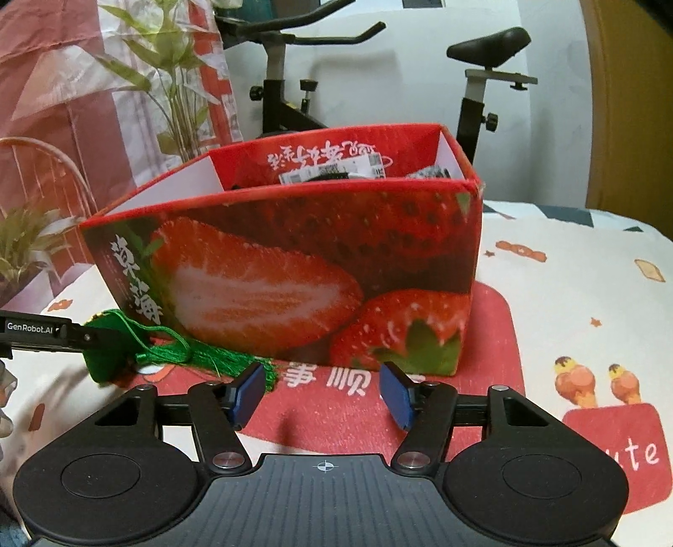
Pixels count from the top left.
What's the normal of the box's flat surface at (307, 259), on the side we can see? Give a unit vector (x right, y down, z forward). [-0.25, 0.55, -0.80]
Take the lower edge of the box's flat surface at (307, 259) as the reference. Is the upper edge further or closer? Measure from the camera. Closer.
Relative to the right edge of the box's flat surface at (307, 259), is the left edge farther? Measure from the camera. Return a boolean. True
